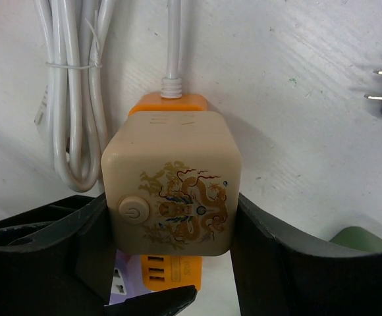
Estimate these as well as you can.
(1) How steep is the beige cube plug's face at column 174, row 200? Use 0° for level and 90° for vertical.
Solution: 16 degrees
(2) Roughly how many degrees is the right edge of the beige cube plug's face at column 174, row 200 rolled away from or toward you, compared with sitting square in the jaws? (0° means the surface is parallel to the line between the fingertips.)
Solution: 0 degrees
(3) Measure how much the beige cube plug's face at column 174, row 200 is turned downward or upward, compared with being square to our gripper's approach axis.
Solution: 30 degrees up
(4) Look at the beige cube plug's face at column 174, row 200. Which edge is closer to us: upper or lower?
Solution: Upper
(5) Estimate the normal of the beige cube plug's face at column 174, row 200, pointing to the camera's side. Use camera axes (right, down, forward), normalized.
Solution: (0.05, 0.33, -0.94)
